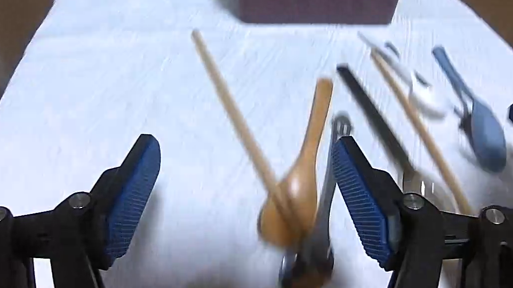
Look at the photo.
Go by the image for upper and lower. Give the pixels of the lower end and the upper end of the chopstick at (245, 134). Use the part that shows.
(301, 236) and (192, 30)
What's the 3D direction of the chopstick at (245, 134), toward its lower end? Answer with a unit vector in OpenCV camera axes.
x=0.41, y=0.75, z=-0.52
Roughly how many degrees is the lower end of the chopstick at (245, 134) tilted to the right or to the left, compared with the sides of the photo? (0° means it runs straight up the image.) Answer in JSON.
{"direction": "right", "degrees": 28}
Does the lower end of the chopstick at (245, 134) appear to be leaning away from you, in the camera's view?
No.
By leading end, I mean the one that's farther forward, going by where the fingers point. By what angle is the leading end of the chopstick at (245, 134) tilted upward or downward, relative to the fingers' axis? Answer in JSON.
{"direction": "up", "degrees": 23}
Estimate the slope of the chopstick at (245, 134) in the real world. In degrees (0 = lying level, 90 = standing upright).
2 degrees.
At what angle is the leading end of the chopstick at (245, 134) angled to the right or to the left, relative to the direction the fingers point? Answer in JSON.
{"direction": "left", "degrees": 24}
